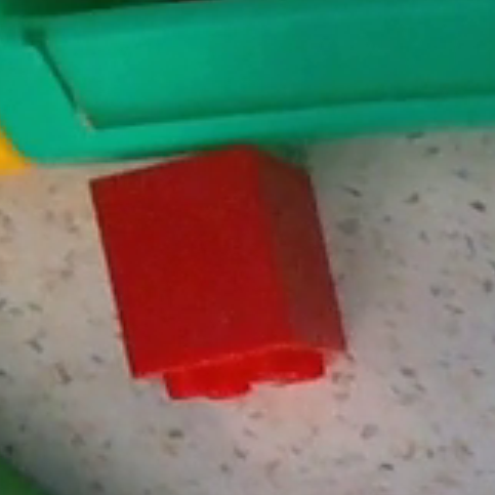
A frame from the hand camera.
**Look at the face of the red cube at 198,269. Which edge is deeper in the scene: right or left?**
left

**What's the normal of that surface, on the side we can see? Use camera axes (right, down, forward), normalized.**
(-0.40, -0.11, -0.91)

